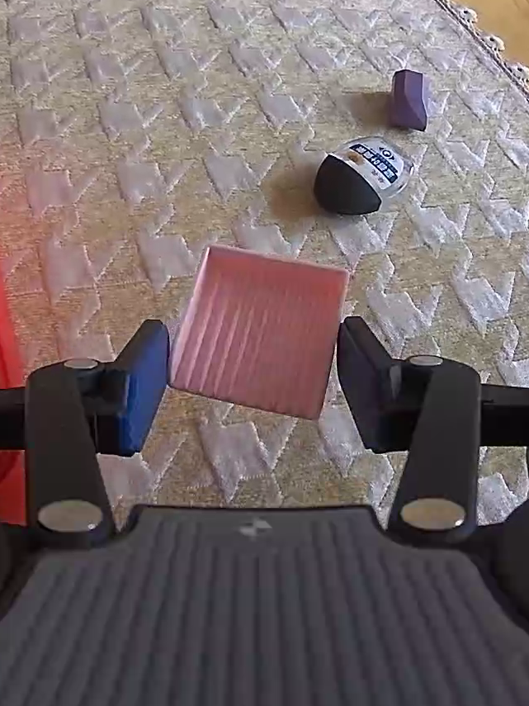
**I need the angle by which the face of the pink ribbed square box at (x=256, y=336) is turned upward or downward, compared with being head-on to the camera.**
22° up

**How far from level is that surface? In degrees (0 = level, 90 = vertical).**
13°

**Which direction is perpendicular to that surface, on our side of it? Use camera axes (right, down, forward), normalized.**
(-0.05, -0.35, -0.94)

